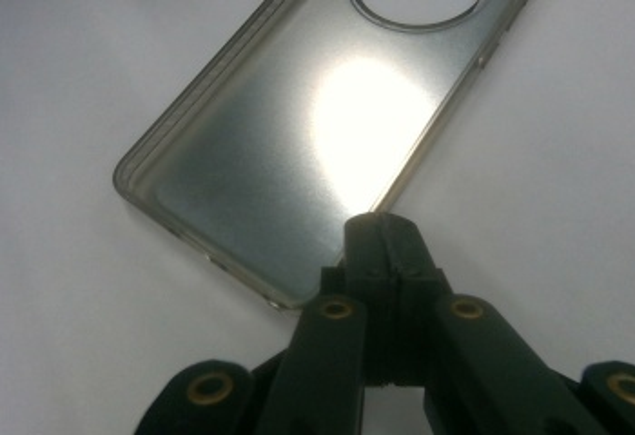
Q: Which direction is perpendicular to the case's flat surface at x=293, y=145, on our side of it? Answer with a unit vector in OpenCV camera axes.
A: [-0.15, -0.36, -0.92]
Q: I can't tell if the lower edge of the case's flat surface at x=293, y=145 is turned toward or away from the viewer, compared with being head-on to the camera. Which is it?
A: toward
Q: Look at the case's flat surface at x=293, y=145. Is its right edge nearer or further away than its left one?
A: nearer
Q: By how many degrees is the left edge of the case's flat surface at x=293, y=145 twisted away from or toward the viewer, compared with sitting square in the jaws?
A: 6 deg away
